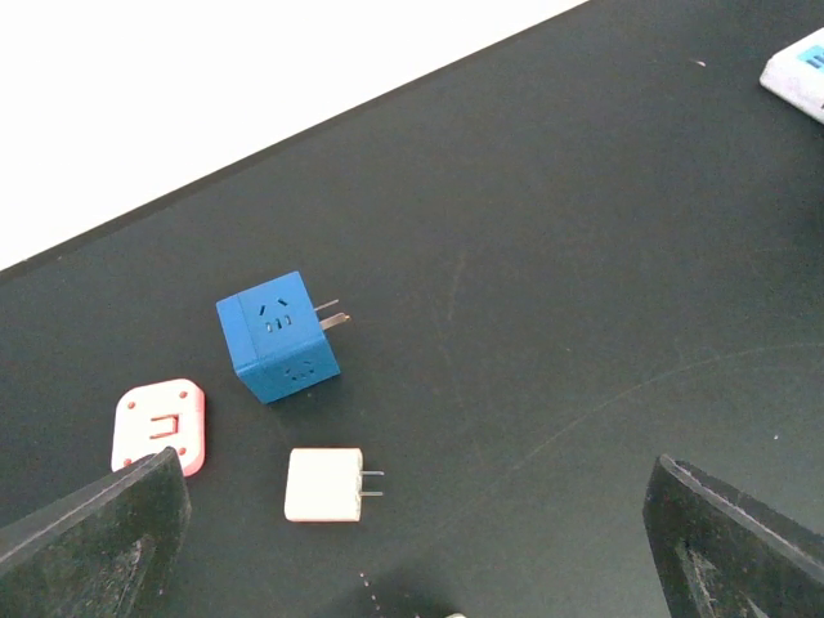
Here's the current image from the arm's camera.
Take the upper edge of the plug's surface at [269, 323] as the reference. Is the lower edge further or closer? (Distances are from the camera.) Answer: Closer.
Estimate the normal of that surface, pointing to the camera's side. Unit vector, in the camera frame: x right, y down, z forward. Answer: (-0.05, -0.48, -0.88)
